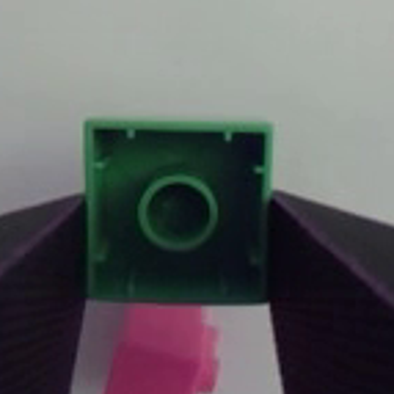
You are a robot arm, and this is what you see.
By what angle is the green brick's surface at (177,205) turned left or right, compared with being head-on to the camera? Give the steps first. Normal (right, down, forward): [-0.08, 0.27, -0.96]
Result: 7 deg left
